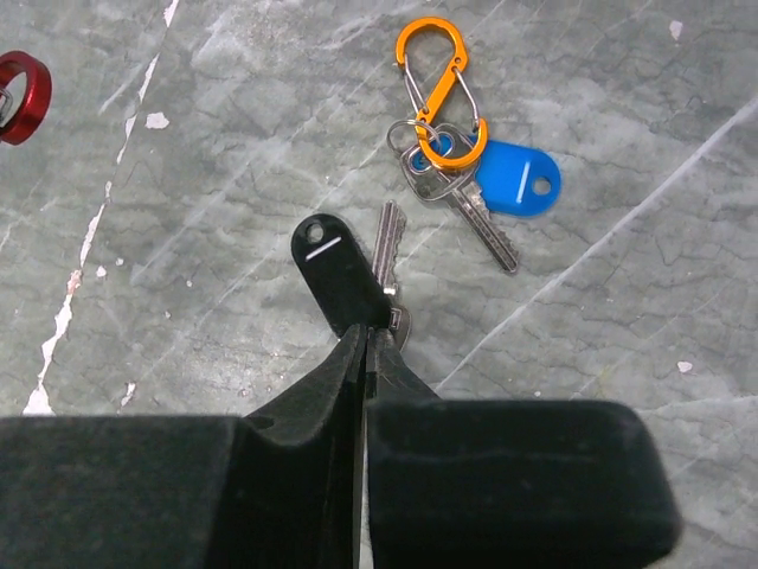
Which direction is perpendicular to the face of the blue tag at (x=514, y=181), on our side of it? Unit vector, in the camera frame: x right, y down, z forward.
(-0.10, 0.08, -0.99)
